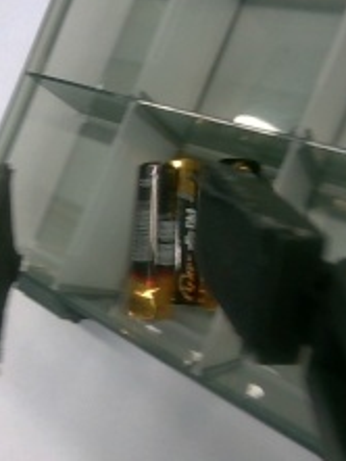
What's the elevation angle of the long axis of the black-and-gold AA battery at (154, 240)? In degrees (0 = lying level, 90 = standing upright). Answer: 6°
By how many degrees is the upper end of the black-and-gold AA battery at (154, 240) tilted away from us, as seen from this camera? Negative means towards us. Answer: 2
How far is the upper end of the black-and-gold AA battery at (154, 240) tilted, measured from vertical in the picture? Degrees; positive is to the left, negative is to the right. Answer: -2
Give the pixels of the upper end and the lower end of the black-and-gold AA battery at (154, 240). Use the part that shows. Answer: (156, 163) and (152, 319)
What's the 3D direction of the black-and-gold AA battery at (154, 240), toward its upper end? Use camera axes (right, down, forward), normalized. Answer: (0.03, -1.00, 0.05)
